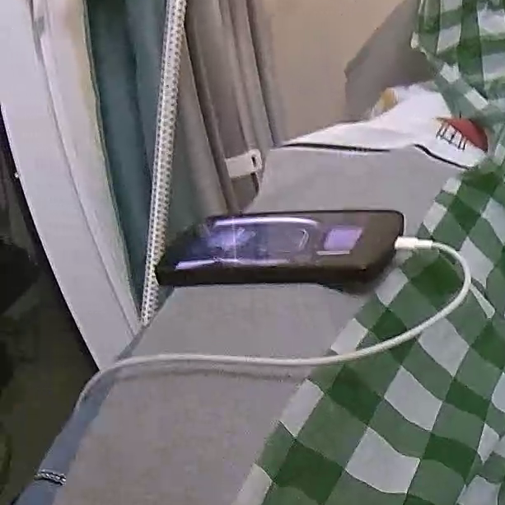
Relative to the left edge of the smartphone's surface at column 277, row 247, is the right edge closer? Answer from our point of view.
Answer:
yes
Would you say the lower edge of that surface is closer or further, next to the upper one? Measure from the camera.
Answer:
closer
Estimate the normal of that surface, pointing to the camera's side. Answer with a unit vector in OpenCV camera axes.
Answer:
[-0.22, -0.86, -0.45]
